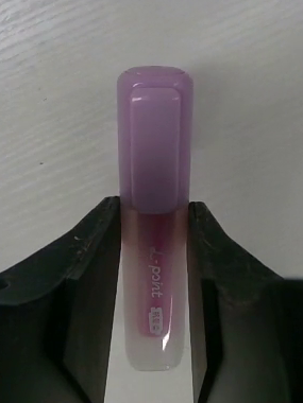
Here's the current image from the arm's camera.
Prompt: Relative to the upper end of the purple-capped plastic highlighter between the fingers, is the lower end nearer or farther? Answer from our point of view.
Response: Farther

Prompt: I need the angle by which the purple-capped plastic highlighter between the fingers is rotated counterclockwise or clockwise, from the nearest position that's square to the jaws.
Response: 1 deg clockwise

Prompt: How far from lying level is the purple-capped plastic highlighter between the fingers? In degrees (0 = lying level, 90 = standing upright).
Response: 10 deg

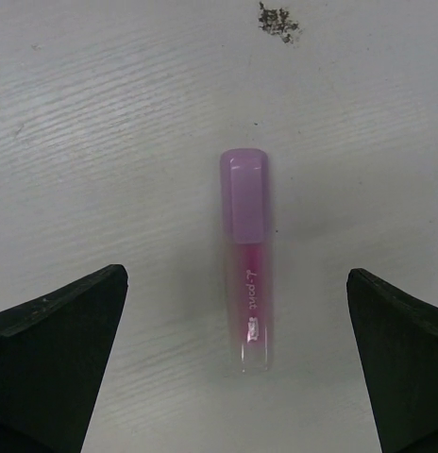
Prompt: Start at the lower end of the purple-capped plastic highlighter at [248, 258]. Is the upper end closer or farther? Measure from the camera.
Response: Closer

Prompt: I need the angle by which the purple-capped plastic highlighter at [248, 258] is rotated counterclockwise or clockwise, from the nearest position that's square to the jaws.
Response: 4 deg counterclockwise

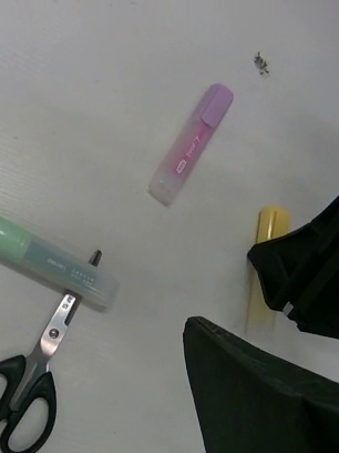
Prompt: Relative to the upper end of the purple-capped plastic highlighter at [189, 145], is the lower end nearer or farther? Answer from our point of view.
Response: Nearer

